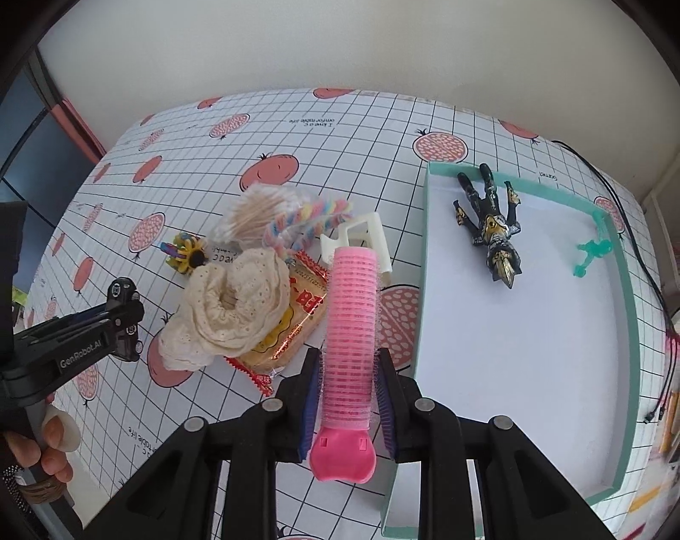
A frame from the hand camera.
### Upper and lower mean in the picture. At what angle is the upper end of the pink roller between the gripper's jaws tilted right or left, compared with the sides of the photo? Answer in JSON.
{"direction": "right", "degrees": 5}

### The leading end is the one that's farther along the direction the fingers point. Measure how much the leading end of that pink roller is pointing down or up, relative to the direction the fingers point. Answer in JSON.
{"direction": "up", "degrees": 60}

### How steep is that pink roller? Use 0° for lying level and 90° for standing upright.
7°.

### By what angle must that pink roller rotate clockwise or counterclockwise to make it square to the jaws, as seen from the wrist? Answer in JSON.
{"turn": "counterclockwise", "degrees": 6}

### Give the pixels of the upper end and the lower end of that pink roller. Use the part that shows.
(358, 247) and (337, 481)

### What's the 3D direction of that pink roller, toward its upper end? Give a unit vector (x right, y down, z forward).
[0.09, -0.94, 0.32]

